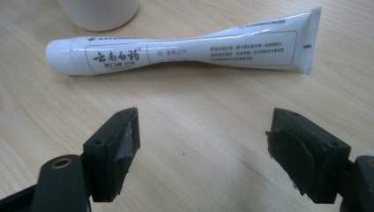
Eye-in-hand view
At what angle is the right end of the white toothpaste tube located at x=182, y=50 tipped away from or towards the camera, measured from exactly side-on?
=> towards by 2 degrees
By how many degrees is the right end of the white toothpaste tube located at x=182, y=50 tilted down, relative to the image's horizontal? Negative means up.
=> -3
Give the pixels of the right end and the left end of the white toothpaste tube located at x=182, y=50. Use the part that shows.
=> x=317, y=43 and x=47, y=59
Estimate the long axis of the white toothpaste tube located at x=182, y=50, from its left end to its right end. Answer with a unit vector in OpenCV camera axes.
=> x=1.00, y=-0.05, z=-0.02
